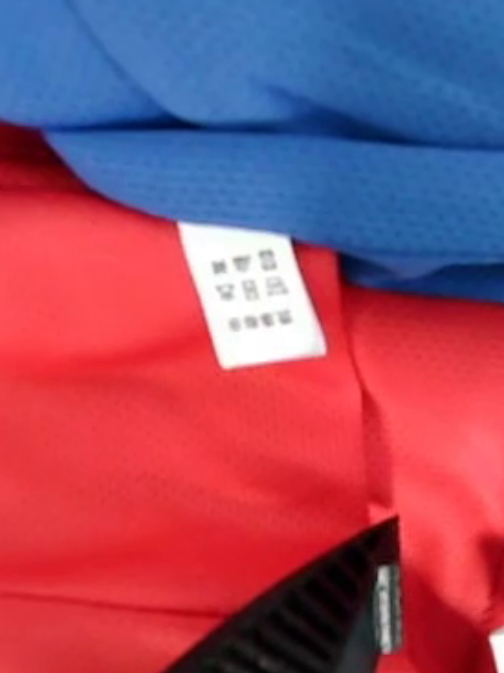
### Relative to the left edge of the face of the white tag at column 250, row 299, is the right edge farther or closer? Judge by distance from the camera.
Closer.

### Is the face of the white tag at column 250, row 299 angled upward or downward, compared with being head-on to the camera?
Down.

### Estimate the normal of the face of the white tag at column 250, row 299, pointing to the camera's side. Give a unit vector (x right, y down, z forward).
[-0.33, 0.26, -0.91]

